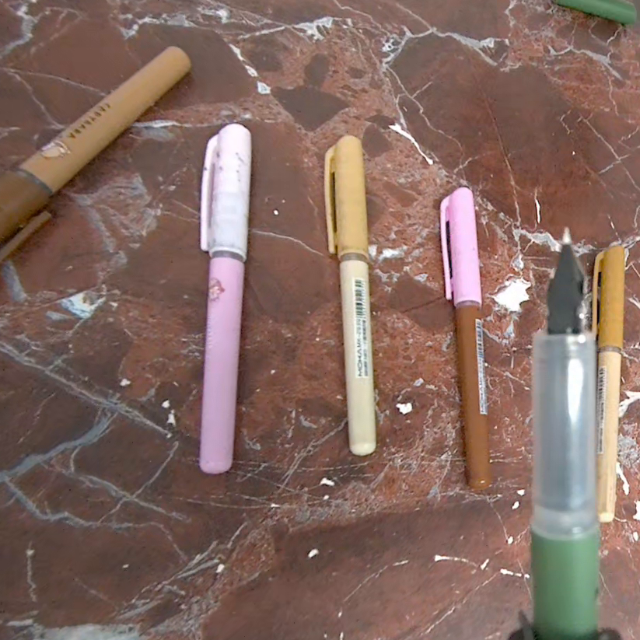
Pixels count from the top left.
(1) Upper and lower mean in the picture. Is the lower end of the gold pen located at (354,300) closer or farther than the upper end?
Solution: closer
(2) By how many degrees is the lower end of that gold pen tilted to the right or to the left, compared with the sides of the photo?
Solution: 5° right
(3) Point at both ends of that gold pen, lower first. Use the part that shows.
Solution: (366,455) and (340,134)
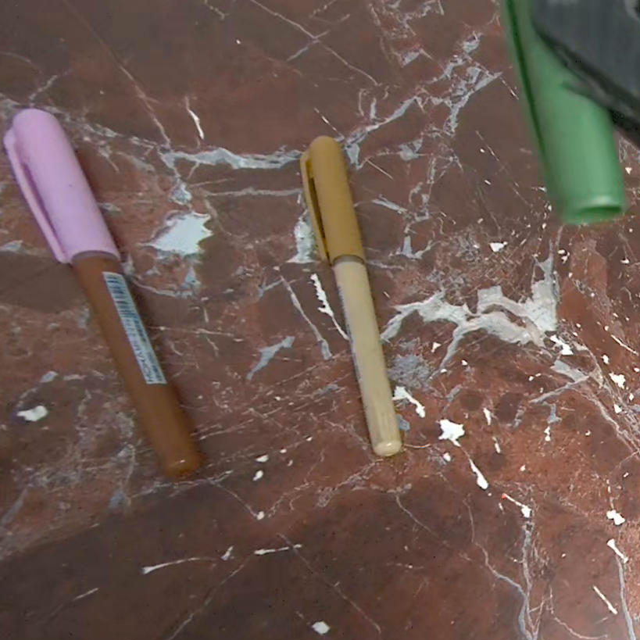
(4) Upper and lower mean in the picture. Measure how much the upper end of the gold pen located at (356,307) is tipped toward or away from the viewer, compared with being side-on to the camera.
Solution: 31° away
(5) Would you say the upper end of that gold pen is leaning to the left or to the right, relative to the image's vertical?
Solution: left
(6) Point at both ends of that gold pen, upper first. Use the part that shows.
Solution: (314,135) and (392,455)
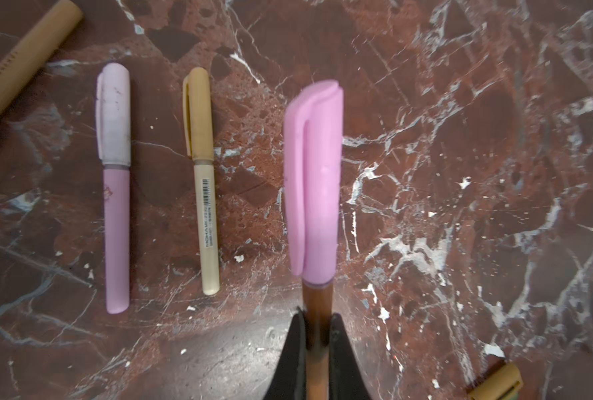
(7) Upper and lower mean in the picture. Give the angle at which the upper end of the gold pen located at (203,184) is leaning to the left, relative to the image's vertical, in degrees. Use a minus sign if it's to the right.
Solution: 5
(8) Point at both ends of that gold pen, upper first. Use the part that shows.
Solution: (194,66) and (212,294)
